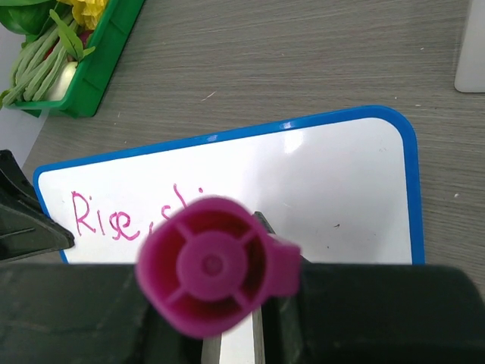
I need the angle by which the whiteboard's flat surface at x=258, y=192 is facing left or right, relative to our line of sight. Left by 21°.
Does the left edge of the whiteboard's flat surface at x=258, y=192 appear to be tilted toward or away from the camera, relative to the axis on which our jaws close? Away from the camera.
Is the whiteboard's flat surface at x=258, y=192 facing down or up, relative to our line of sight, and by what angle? Down by 22°.
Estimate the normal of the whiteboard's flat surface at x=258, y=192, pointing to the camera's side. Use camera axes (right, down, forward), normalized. x=-0.39, y=0.32, z=-0.87
